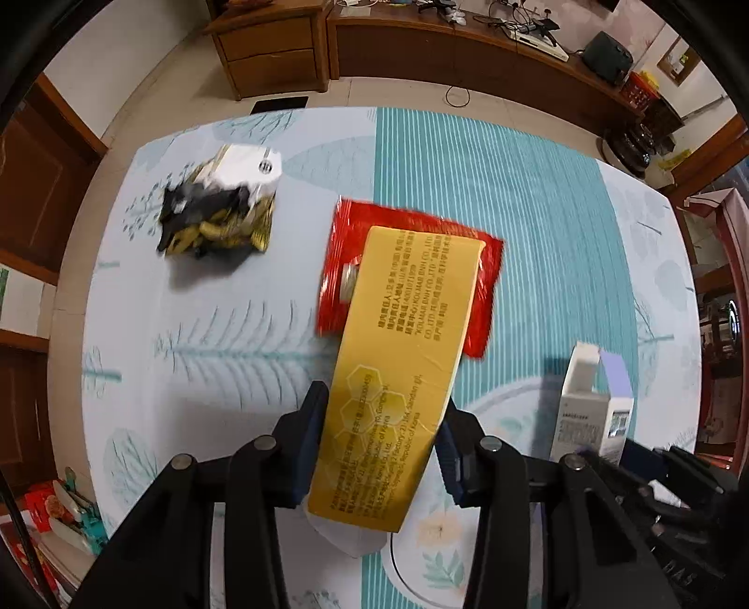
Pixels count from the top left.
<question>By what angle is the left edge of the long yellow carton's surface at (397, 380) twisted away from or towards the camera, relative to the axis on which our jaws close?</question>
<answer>11° away from the camera</answer>
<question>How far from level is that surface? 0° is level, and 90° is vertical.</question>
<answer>14°</answer>
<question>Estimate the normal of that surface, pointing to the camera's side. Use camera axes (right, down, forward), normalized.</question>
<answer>[-0.18, -0.12, -0.98]</answer>
